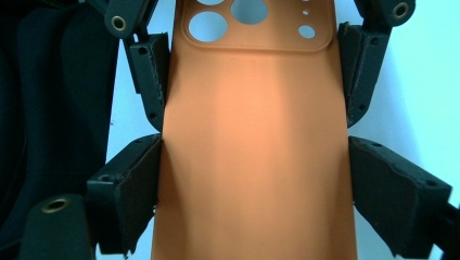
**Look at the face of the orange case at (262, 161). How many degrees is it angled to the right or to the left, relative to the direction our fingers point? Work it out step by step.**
Normal (right, down, forward): (0.01, -0.18, -0.98)
Fingers: (0.00, -0.31, 0.95)
Result: To the right by 1°.

